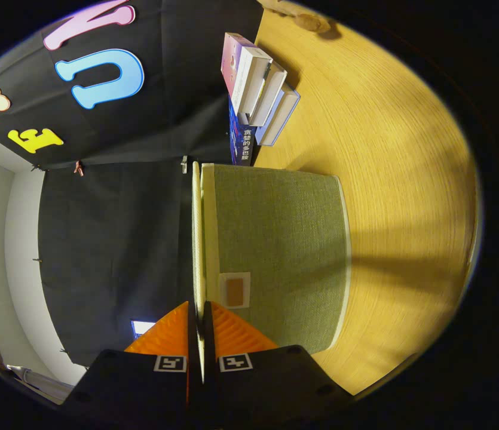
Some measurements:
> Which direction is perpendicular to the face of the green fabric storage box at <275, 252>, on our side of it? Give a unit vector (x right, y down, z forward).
[0.32, -0.17, -0.93]
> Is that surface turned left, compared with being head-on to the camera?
Nope.
